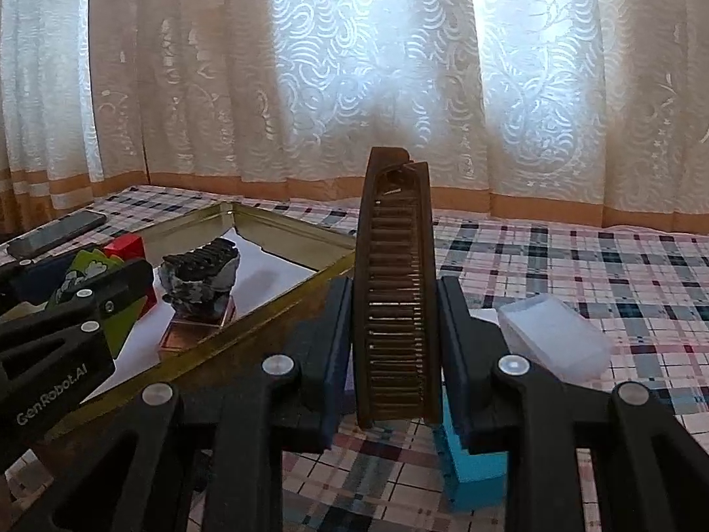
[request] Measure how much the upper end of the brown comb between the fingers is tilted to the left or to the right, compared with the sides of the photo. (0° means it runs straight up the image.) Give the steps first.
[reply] Ends: upper (395, 147); lower (397, 426)
Result: 0 deg
